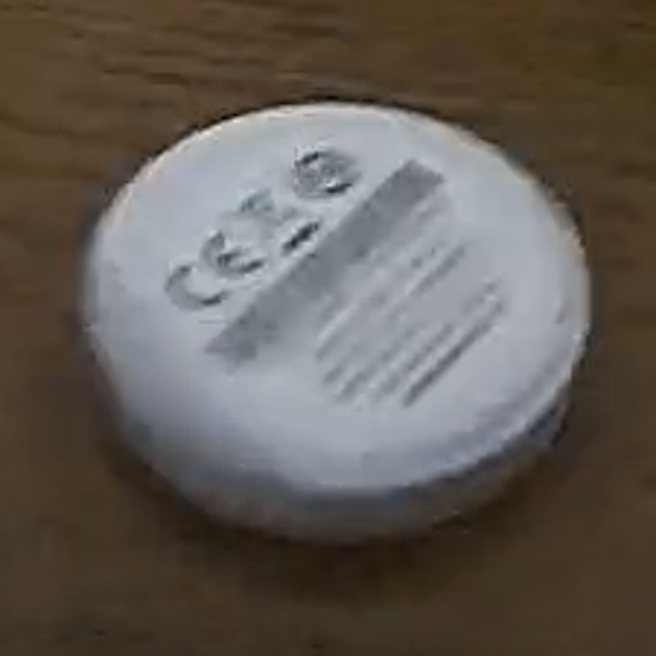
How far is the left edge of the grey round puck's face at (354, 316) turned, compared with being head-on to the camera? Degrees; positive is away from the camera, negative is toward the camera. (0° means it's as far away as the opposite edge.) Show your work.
Normal (right, down, forward): x=0.02, y=-0.57, z=-0.82
Result: -2
